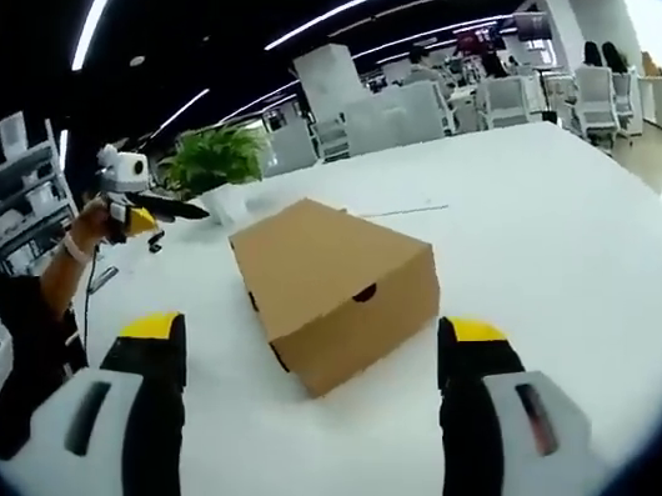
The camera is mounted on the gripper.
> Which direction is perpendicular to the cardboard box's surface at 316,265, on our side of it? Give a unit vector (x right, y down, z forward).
(-0.30, -0.84, -0.46)
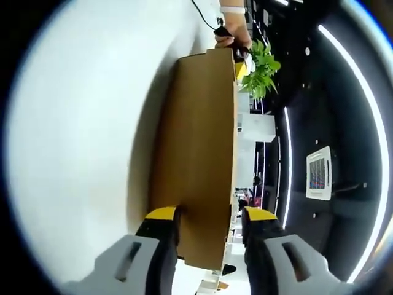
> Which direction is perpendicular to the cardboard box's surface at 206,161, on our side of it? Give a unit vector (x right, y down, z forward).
(-0.40, -0.25, -0.88)
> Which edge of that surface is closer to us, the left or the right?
right
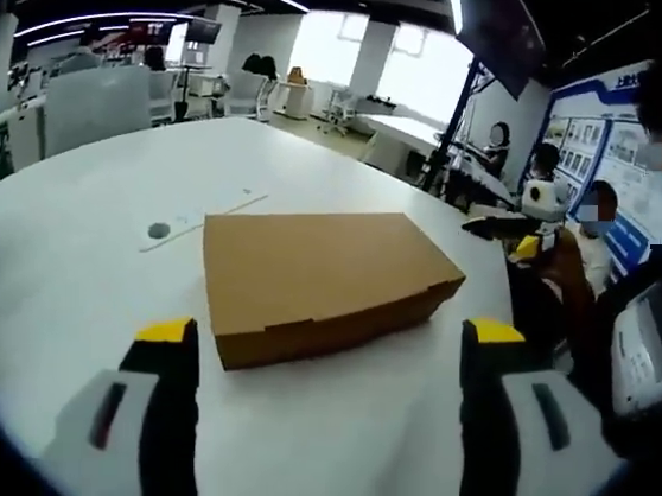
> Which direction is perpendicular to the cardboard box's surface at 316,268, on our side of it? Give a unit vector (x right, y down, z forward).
(0.27, -0.75, -0.60)
